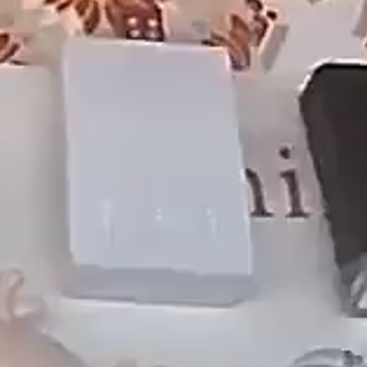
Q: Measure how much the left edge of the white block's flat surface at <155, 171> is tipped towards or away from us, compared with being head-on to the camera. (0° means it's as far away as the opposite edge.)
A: 13° towards.
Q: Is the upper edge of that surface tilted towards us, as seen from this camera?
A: No.
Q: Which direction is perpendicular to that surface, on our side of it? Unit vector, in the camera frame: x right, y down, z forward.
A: (0.20, -0.59, -0.78)
